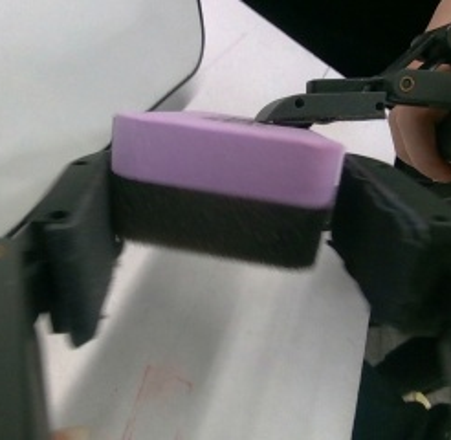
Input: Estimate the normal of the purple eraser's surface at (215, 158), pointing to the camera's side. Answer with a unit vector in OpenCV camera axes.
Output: (-0.16, 0.16, -0.97)
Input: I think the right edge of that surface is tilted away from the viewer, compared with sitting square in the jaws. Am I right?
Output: no
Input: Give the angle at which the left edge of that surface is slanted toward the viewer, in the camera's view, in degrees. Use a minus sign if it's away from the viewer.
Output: -11
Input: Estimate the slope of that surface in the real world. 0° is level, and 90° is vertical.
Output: 58 degrees
